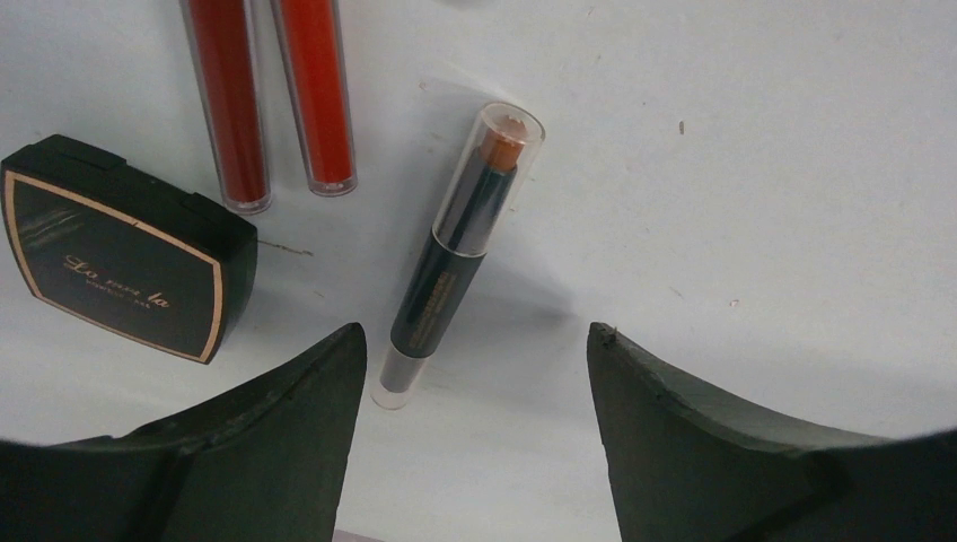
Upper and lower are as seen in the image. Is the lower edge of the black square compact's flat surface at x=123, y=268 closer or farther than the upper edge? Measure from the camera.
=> farther
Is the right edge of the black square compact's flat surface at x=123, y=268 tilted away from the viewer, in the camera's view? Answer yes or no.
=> no
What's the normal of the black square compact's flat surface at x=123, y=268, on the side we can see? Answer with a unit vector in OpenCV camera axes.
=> (-0.13, 0.64, -0.76)
